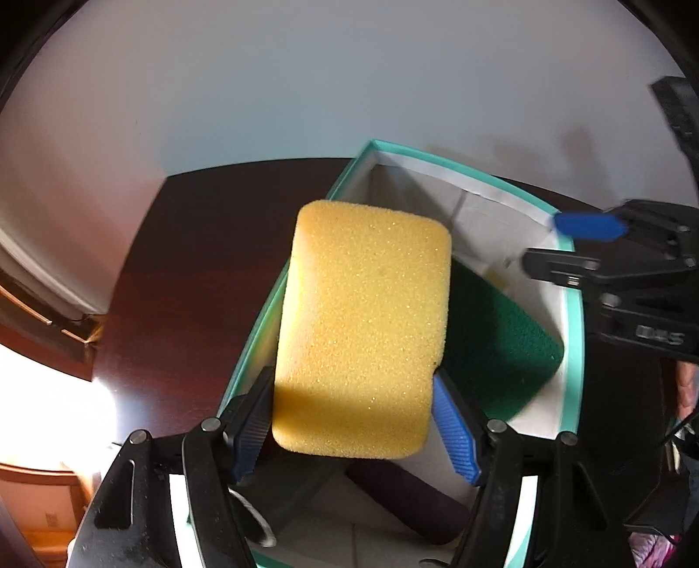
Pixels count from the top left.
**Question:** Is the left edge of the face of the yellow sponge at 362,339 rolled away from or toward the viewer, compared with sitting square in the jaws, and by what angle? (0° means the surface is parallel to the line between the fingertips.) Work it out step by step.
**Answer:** Normal (right, down, forward): (0.04, -0.21, -0.98)
Line between the fingertips: (1.00, 0.01, 0.01)
Result: toward by 2 degrees

